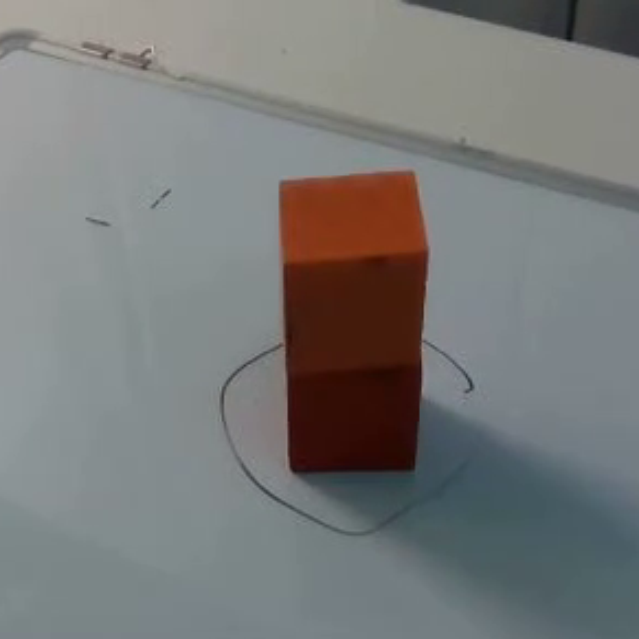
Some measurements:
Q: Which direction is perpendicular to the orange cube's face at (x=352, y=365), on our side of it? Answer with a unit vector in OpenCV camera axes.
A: [0.05, 0.62, -0.79]
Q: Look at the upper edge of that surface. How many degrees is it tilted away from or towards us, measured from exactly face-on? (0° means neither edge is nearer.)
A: Towards us by 40°
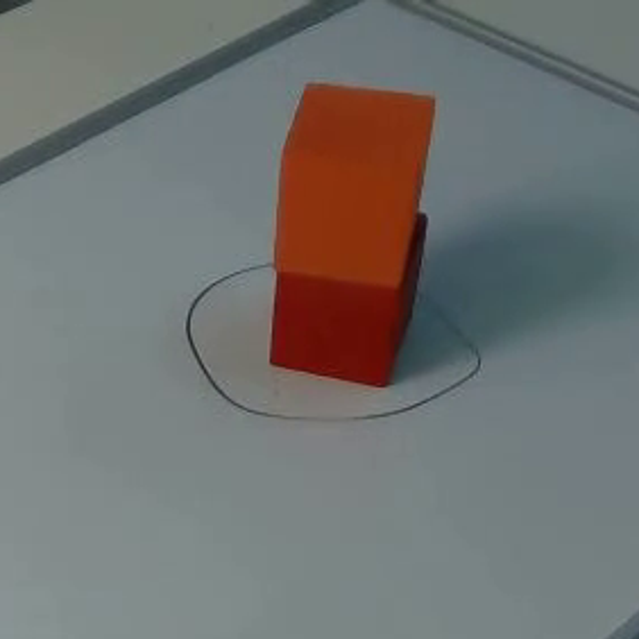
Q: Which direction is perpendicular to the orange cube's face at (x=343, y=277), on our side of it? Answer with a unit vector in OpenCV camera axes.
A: [-0.21, 0.62, -0.75]
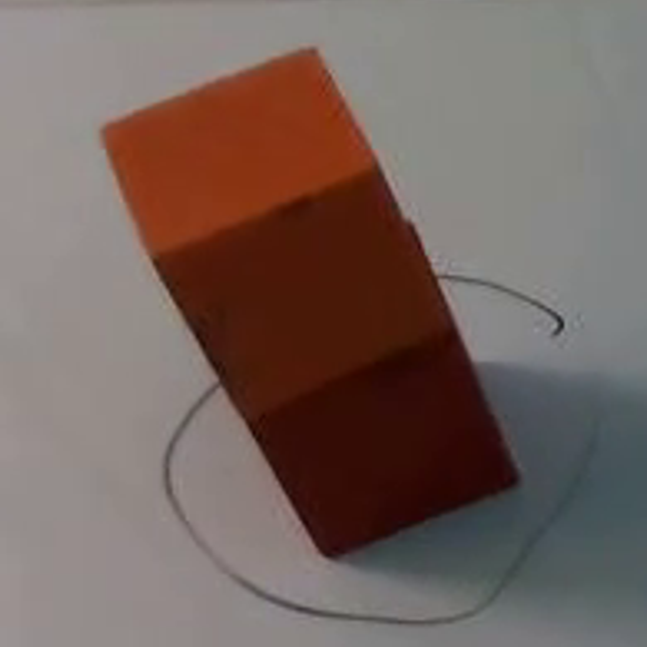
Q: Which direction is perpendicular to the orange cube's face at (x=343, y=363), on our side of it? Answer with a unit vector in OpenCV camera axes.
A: [0.23, 0.59, -0.78]
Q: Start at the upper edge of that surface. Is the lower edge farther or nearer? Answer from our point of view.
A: Farther
